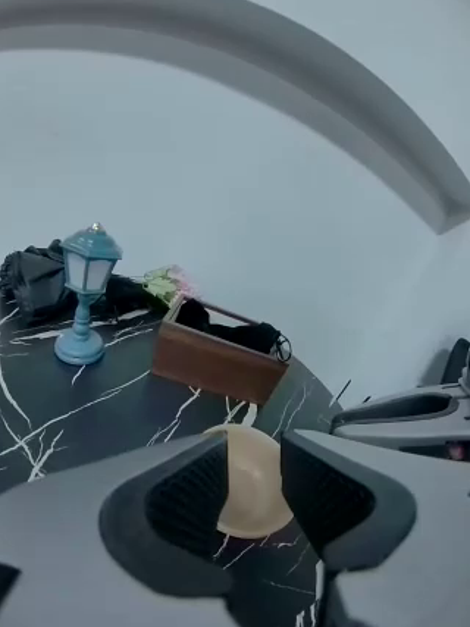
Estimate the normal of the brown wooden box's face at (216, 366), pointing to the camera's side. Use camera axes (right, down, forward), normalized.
x=0.01, y=0.37, z=-0.93
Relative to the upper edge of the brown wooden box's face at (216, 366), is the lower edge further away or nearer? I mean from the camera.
further away
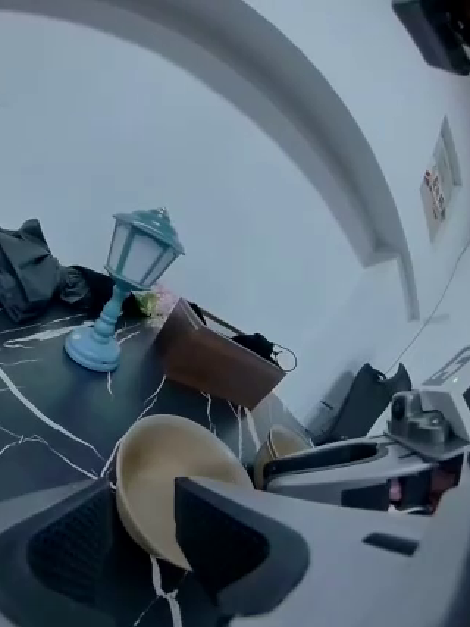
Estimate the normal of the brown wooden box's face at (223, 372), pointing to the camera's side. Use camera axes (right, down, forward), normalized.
x=0.43, y=0.38, z=-0.82
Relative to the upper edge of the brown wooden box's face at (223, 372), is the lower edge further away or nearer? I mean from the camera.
further away
